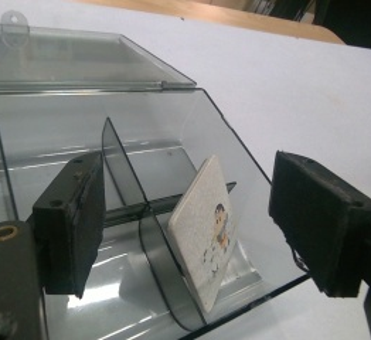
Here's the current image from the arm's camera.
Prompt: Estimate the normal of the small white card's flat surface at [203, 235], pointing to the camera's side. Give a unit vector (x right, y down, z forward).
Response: [0.87, -0.05, -0.49]

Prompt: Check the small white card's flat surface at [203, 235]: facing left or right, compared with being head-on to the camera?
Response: Right

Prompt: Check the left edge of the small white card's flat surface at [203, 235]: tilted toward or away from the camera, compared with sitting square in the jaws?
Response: Toward the camera

